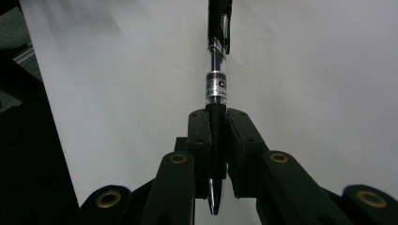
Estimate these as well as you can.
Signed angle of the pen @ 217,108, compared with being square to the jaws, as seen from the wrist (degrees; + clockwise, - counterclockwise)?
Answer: 1
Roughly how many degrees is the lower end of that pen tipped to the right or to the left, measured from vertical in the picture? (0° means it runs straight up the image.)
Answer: 0 degrees
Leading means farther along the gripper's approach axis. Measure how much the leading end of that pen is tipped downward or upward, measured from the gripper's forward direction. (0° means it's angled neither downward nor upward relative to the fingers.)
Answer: 58 degrees up
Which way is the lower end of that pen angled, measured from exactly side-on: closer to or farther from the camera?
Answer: closer
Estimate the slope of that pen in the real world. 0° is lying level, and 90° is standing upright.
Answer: 4 degrees
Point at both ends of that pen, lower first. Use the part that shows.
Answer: 217,214 and 217,0
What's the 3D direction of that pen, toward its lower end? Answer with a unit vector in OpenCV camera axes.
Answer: (-0.02, 0.97, -0.25)
